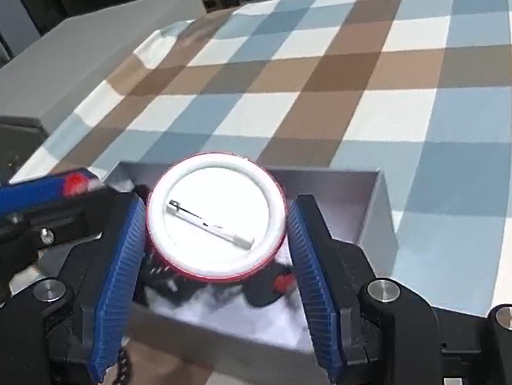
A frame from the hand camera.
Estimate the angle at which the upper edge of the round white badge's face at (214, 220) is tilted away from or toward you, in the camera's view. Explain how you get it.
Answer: Normal (right, down, forward): x=0.14, y=-0.38, z=-0.91
Result: 19° away from me
